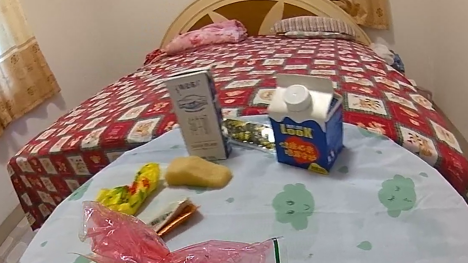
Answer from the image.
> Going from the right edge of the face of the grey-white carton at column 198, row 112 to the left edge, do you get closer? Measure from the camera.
No
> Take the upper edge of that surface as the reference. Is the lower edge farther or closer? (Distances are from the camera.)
Farther
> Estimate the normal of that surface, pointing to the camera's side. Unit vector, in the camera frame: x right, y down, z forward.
(-0.12, 0.43, -0.89)
